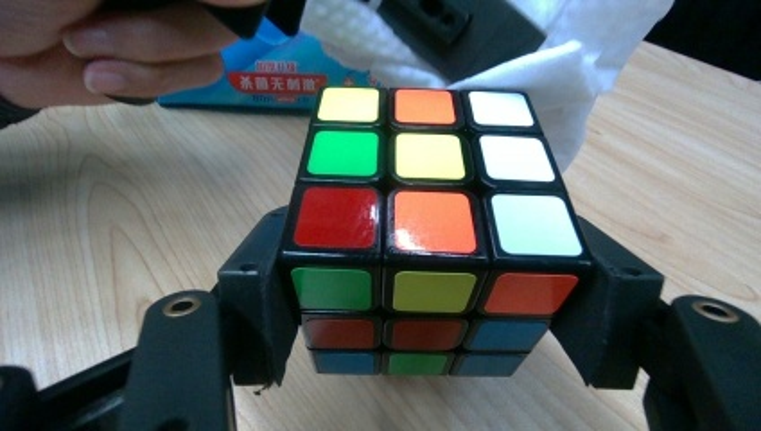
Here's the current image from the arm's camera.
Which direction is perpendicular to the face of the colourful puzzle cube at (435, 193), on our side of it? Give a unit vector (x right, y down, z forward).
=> x=0.02, y=-0.56, z=-0.83
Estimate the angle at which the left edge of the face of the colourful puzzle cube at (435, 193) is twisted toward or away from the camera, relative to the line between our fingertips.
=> 0°
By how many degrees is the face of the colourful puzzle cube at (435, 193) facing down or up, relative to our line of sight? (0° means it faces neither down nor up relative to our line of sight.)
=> up by 37°
